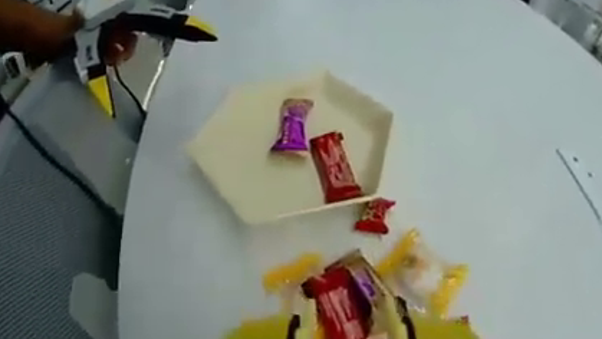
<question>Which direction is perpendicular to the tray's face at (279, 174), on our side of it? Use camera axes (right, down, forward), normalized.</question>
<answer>(-0.06, -0.60, -0.80)</answer>
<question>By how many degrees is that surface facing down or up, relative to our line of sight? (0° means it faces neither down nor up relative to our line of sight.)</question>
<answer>36° up.</answer>
